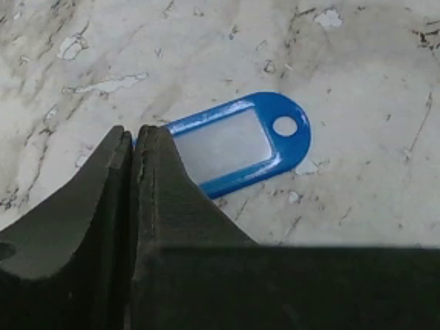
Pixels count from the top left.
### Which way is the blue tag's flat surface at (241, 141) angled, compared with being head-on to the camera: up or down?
up

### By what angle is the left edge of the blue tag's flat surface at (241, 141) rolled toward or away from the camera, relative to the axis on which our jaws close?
6 degrees away from the camera

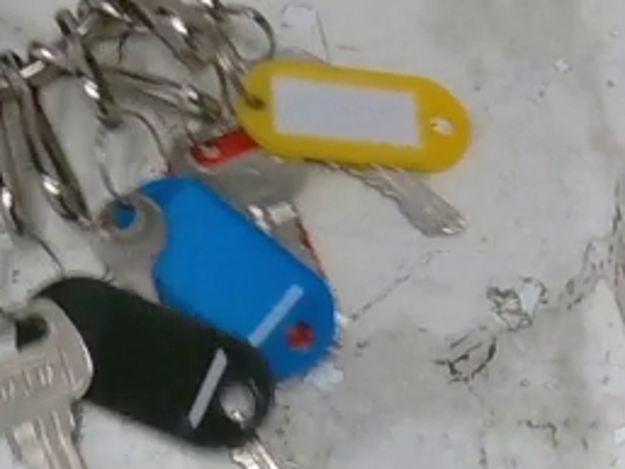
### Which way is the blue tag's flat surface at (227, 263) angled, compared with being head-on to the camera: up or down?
up

